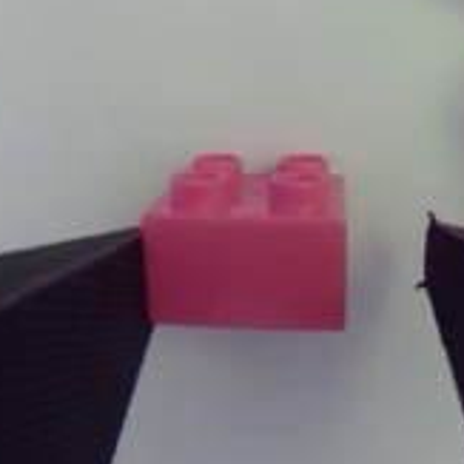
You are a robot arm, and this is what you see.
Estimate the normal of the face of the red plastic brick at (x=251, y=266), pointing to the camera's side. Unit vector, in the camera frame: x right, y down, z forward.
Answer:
x=-0.16, y=0.31, z=-0.94
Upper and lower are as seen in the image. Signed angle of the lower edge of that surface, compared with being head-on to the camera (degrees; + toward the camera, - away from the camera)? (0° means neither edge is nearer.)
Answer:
-21
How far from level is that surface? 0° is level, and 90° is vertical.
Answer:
1 degree
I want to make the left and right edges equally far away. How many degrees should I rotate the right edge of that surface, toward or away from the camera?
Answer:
turn it 8 degrees away from the camera
